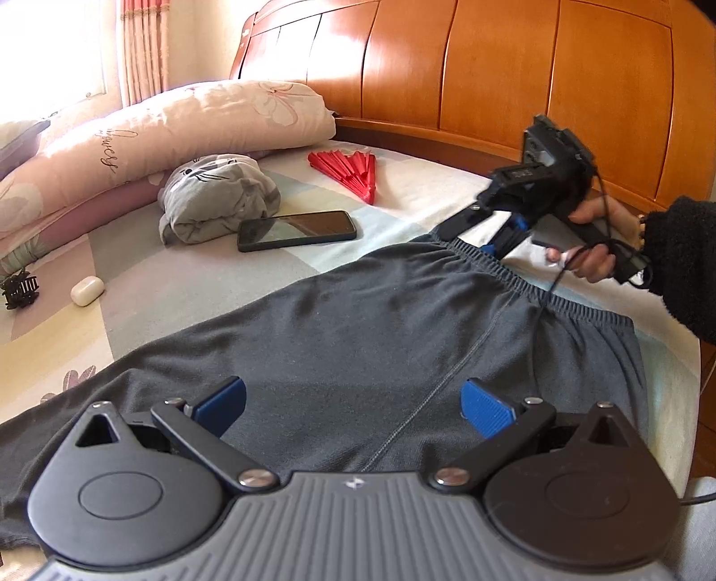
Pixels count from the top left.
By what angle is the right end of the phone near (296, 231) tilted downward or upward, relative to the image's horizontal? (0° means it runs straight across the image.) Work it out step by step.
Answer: Ends: right (357, 224); left (235, 239)
Result: Upward by 7°
